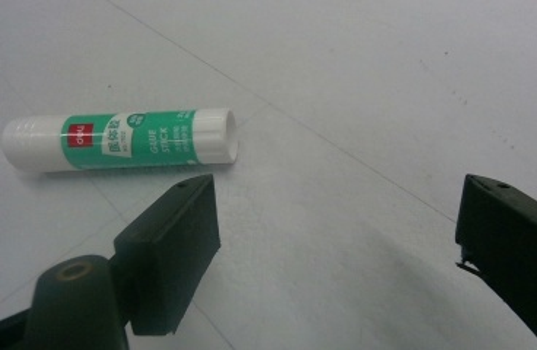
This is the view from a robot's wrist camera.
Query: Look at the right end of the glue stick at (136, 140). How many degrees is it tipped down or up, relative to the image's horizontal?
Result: 3° up
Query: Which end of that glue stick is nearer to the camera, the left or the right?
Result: the right end
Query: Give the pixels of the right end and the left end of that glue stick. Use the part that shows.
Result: (236, 135) and (2, 147)
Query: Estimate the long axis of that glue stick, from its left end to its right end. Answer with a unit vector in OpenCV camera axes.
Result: x=0.99, y=-0.05, z=-0.11
